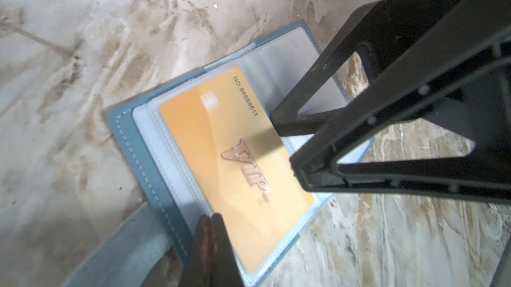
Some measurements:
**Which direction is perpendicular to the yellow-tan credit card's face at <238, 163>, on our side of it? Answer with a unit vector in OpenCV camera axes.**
x=0.52, y=-0.14, z=-0.84

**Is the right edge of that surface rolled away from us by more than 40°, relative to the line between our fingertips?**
nope

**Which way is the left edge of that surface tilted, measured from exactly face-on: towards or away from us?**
towards

